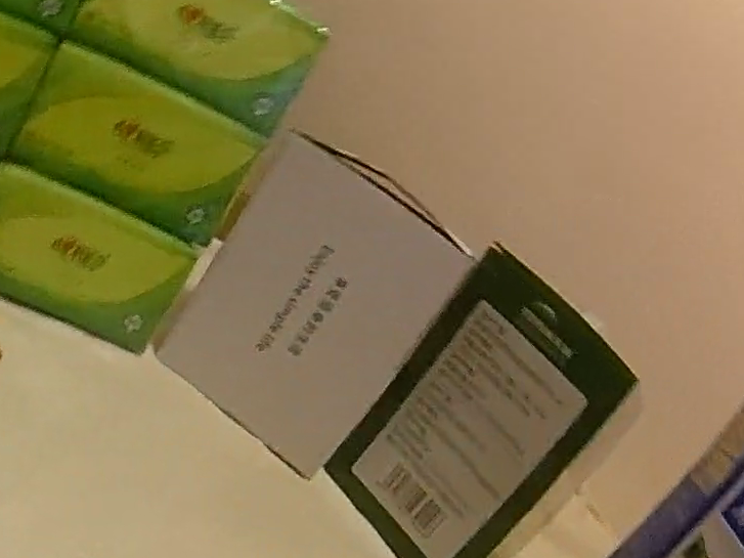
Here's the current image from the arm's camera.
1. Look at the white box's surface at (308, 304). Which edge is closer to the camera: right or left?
Right.
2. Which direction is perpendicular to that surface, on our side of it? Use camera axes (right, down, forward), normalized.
(-0.09, 0.06, -0.99)
